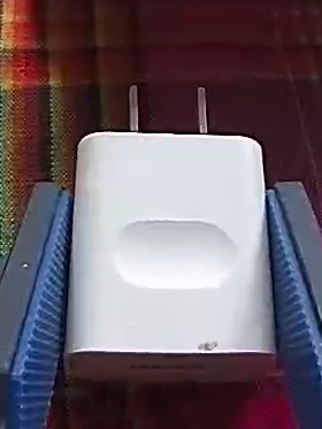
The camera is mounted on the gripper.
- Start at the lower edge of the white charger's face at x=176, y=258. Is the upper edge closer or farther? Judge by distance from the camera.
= farther
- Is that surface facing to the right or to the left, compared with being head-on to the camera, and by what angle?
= right by 5°
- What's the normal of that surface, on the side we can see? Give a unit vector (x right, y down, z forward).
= [0.06, -0.40, -0.92]
